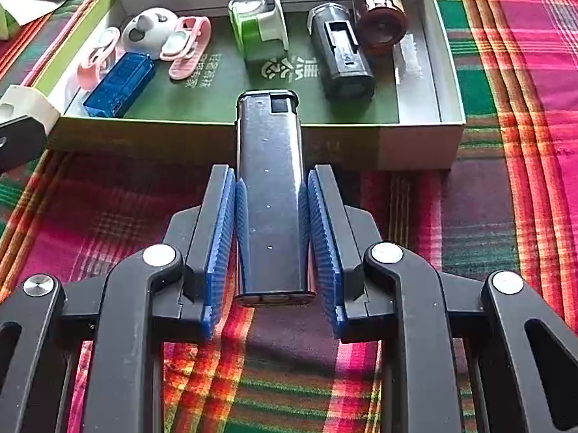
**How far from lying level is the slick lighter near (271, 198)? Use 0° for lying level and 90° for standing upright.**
3 degrees.

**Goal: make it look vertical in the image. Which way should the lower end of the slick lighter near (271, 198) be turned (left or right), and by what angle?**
Turn it left by 2 degrees.

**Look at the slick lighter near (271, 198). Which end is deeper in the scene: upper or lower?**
Upper.

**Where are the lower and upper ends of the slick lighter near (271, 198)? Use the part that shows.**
(275, 305) and (267, 90)

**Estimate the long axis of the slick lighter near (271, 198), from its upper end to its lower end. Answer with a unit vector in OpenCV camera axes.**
(0.06, 0.87, -0.49)

